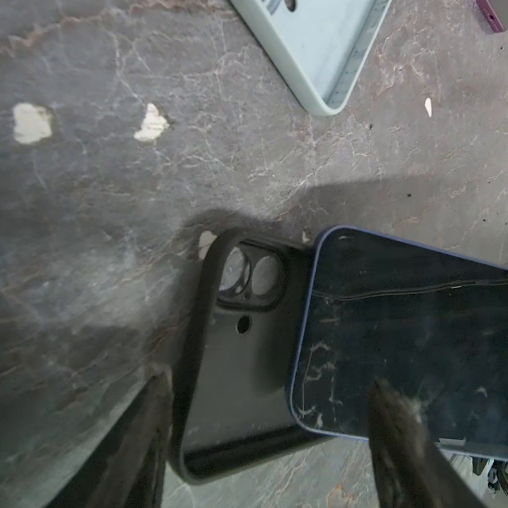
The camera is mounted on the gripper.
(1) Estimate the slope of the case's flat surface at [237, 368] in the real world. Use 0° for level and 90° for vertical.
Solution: 5°
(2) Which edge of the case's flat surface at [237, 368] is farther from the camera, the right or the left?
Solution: Right
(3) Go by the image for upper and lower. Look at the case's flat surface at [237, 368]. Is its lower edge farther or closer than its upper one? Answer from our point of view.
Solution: Farther
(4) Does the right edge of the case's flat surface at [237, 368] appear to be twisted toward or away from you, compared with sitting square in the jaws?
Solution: Away
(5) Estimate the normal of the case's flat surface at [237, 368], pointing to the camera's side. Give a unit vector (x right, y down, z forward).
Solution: x=0.66, y=0.10, z=-0.74
